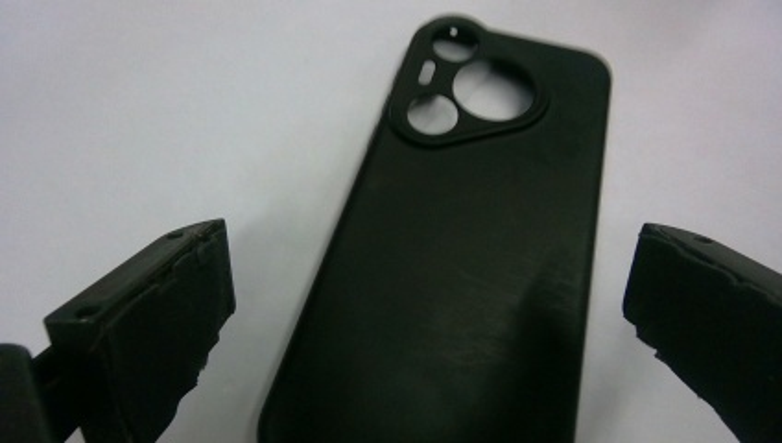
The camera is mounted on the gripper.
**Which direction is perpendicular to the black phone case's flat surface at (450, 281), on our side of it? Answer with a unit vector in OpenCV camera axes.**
x=0.01, y=-0.42, z=-0.91

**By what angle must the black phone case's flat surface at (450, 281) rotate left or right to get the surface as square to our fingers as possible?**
turn it left by 1°

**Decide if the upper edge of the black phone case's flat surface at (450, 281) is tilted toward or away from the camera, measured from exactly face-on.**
away

